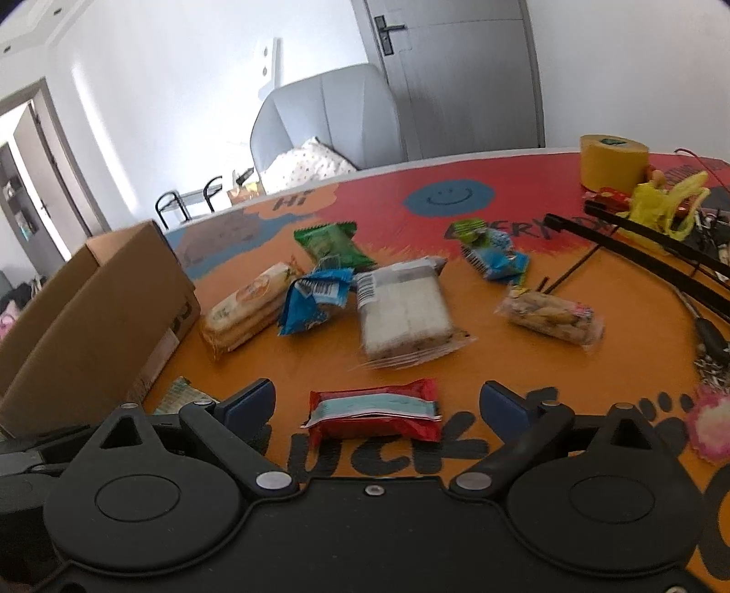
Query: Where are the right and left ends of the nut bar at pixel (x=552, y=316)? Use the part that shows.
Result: (x=603, y=333) and (x=500, y=300)
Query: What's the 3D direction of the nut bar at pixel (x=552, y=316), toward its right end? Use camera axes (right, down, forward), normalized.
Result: (0.78, 0.27, -0.56)
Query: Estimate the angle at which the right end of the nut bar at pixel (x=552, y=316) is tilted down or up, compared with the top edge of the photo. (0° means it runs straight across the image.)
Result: 18° down
